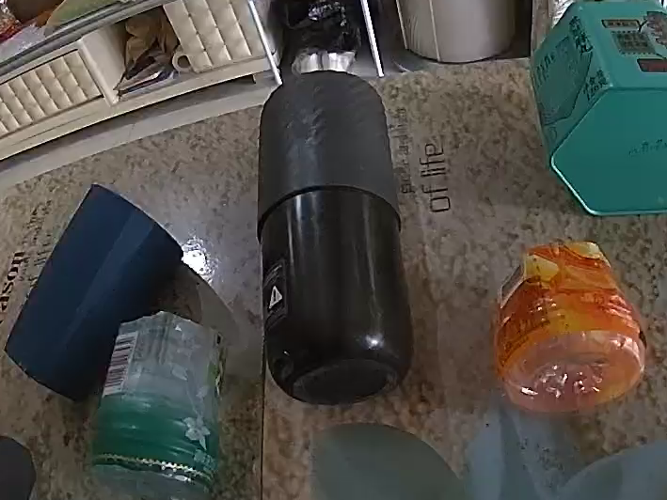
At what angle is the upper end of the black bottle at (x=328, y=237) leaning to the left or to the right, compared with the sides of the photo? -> 4° to the left
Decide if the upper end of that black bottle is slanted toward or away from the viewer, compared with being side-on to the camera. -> away from the viewer
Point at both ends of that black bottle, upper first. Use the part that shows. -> (x=321, y=71) and (x=342, y=403)
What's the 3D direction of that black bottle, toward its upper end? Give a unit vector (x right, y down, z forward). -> x=-0.07, y=-0.85, z=0.52
